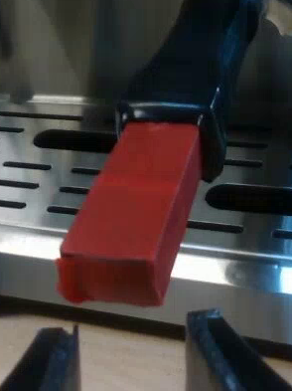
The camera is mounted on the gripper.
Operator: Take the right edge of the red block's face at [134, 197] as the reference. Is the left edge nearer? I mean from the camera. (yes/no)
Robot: No
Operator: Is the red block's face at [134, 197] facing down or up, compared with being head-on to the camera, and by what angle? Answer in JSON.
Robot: {"direction": "up", "degrees": 49}
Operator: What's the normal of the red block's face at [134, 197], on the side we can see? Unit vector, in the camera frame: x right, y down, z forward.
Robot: (-0.13, -0.75, -0.65)
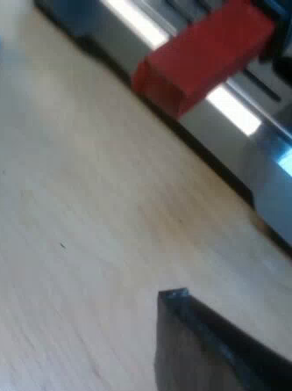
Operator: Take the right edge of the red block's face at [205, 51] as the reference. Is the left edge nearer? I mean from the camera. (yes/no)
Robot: Yes
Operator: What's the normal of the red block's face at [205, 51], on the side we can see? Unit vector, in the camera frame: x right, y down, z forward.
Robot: (0.17, -0.47, -0.87)
